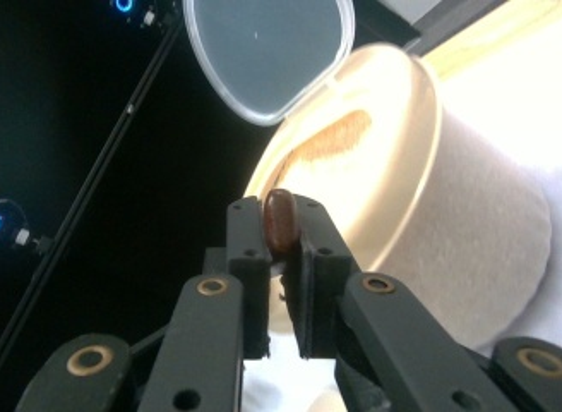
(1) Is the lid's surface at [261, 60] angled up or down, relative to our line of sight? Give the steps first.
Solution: Normal (right, down, forward): x=-0.60, y=0.64, z=-0.48
Result: down
